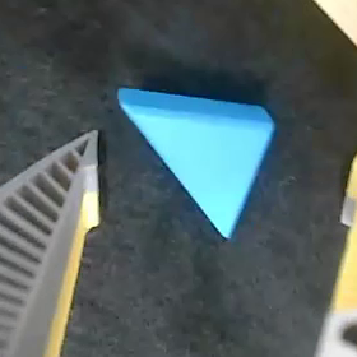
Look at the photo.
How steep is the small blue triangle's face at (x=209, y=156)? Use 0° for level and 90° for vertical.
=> 1°.
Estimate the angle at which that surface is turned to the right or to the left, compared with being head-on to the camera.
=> 7° right.
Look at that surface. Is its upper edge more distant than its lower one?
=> No.
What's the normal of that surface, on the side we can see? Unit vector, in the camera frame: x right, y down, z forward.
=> [0.06, 0.61, -0.79]
